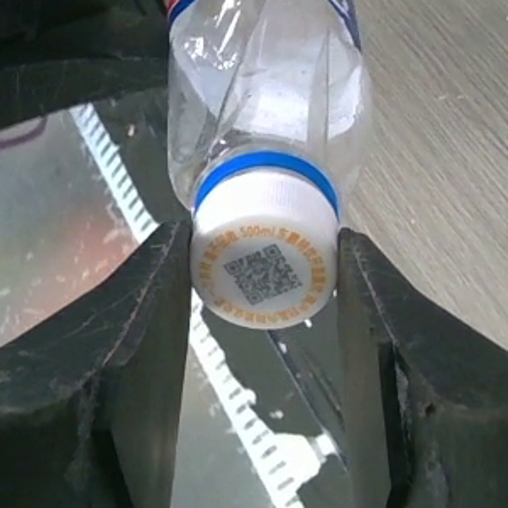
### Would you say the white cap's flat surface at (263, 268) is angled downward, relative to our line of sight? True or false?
True.

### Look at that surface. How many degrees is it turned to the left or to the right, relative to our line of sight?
5° left.

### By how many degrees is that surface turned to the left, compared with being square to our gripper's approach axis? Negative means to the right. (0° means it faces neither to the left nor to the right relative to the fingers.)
3

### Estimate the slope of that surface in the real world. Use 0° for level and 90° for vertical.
45°.

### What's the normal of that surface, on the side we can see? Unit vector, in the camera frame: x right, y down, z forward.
x=-0.08, y=0.60, z=-0.80

